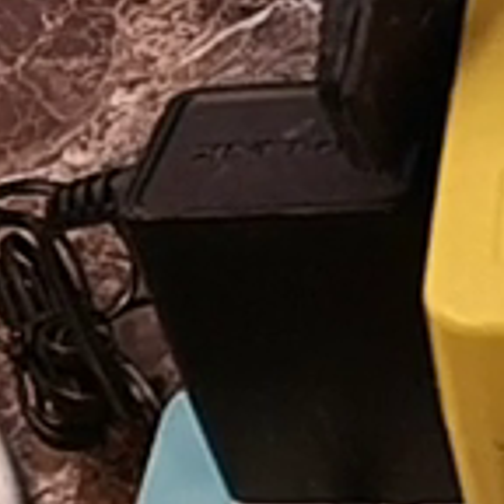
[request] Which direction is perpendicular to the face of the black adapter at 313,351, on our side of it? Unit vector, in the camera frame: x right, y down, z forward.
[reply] x=-0.19, y=0.63, z=-0.75
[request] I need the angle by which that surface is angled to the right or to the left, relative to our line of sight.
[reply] 12 deg to the left
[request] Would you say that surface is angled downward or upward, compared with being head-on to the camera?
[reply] Downward
